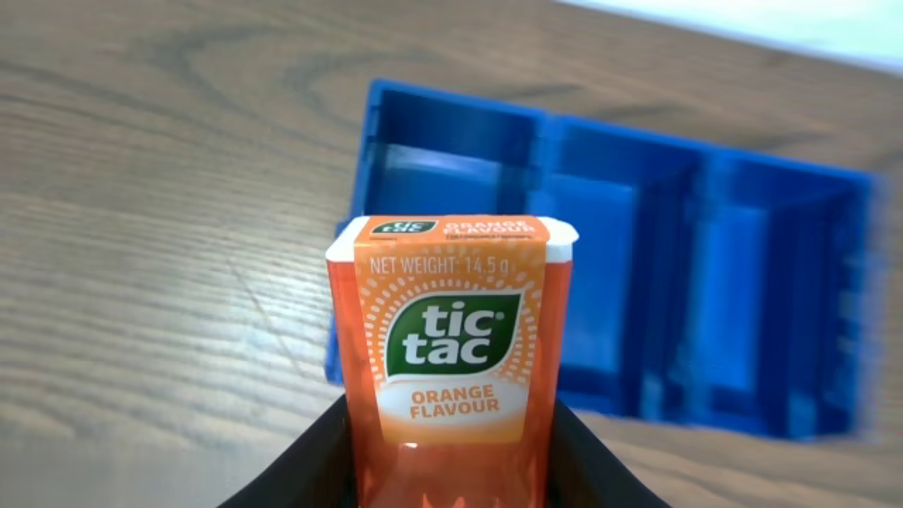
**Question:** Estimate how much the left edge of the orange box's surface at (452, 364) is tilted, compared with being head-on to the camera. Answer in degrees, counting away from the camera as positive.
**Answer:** 0

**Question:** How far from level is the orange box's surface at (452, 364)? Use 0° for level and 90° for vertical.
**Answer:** 21 degrees

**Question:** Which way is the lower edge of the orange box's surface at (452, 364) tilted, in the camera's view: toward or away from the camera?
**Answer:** away

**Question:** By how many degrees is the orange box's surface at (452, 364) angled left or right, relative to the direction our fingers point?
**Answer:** right by 3 degrees

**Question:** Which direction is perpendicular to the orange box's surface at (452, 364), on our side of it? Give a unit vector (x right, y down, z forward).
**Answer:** x=0.00, y=0.26, z=-0.97

